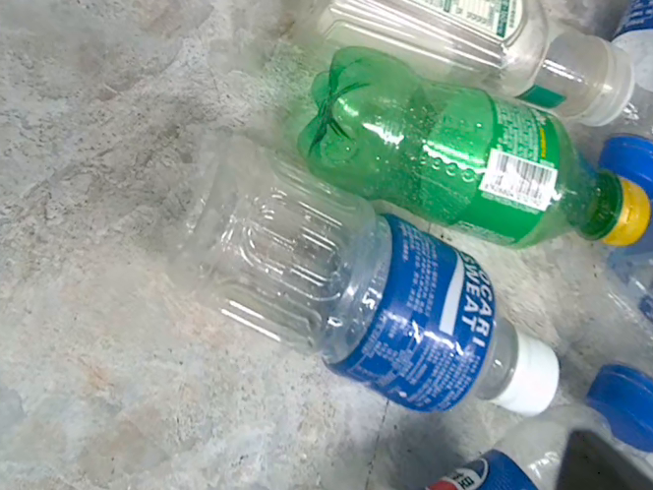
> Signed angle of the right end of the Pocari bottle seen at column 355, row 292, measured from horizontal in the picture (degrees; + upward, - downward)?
-25
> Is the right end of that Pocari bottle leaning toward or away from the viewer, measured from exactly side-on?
away from the viewer
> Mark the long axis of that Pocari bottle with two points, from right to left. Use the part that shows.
column 557, row 386 and column 180, row 211
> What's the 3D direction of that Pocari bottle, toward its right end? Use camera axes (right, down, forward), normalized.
[0.88, 0.37, 0.28]
